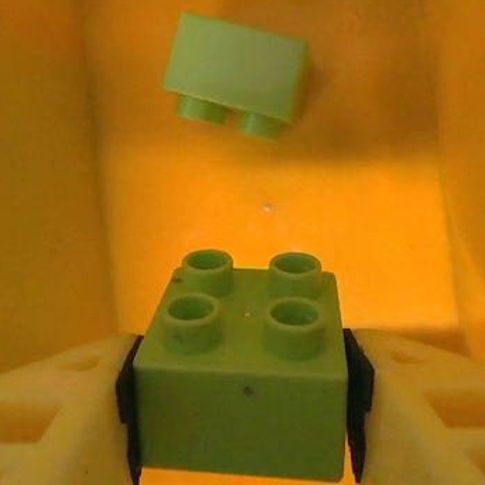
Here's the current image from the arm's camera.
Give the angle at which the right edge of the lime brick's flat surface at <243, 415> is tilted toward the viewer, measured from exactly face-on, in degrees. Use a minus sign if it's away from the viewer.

8

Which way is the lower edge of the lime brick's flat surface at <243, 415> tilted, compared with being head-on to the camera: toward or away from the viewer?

away

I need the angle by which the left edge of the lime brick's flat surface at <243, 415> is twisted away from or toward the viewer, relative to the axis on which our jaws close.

7 degrees away

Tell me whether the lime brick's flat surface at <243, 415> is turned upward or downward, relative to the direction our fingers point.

up

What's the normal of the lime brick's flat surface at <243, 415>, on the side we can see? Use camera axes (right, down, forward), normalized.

(-0.10, 0.41, -0.91)

